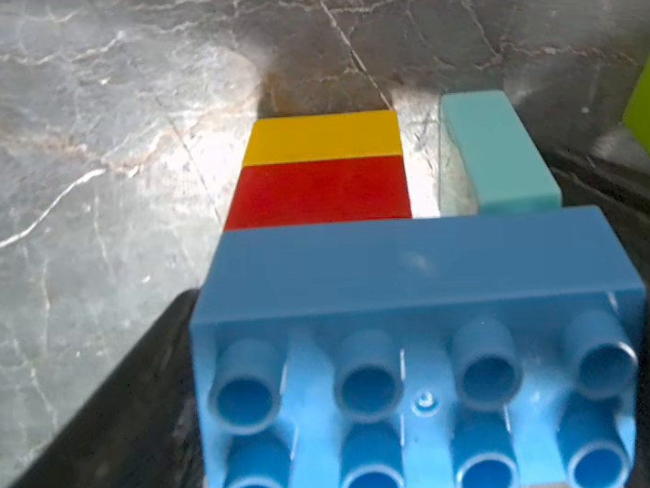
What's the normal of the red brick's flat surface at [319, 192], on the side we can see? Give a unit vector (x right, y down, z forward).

(-0.05, -0.79, -0.61)

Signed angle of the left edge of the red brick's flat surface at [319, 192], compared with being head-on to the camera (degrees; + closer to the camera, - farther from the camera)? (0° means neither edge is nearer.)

-5

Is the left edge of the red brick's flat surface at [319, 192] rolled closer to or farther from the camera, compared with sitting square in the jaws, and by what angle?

2° closer

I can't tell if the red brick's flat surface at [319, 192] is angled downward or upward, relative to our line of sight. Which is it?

up

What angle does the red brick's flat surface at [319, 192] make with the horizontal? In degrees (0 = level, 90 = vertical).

90°

